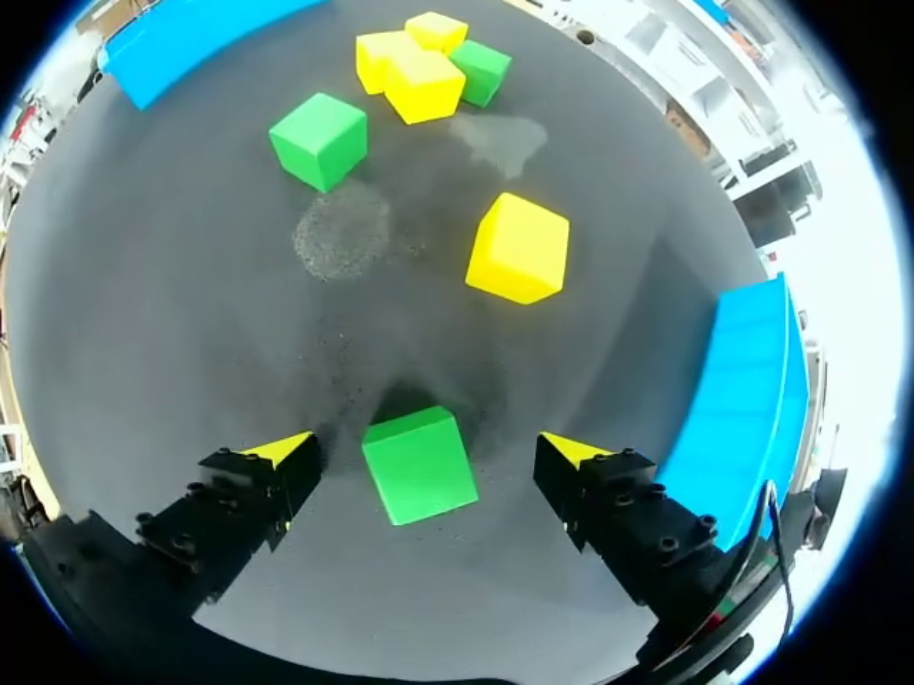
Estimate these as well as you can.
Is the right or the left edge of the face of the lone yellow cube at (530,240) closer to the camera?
left

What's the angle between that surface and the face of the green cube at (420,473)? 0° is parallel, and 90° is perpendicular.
0 degrees

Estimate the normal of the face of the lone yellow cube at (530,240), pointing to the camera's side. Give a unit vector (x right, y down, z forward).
[0.21, -0.05, -0.98]

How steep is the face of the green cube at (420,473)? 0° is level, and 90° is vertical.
2 degrees

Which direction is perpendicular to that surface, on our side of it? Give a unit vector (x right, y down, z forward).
[0.21, -0.06, -0.98]

